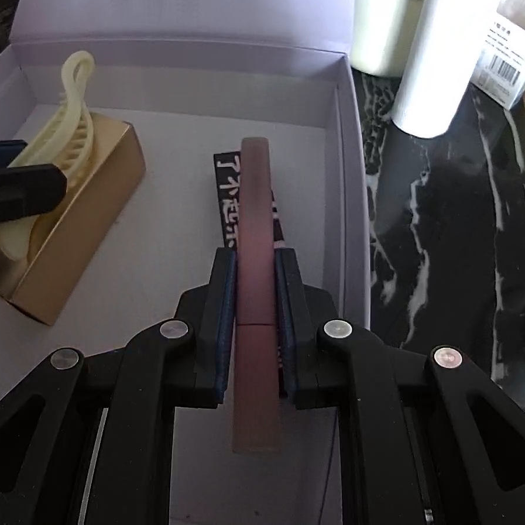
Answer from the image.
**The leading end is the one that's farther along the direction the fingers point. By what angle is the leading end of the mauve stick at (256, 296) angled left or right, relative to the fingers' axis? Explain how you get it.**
Ends: upper (254, 137); lower (257, 452)
Axis, lower to upper (right, down, forward): [-0.02, -0.82, 0.58]
Fingers: [-0.02, -0.51, 0.86]
Result: 0°.

